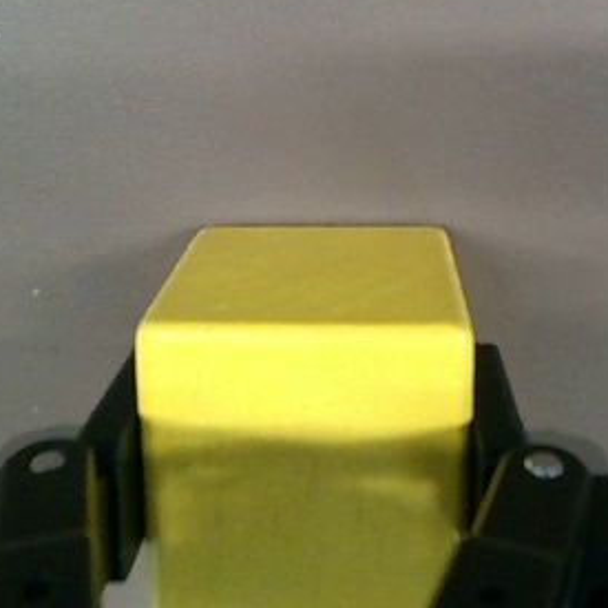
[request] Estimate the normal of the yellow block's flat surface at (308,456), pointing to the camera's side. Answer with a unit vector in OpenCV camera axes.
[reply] x=-0.07, y=0.34, z=-0.94
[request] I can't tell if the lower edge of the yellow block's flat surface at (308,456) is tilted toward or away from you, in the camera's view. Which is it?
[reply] away
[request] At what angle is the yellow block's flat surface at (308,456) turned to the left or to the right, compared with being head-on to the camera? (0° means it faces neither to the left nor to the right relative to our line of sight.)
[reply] 4° left
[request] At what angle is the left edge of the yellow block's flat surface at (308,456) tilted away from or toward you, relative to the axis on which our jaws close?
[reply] 0°
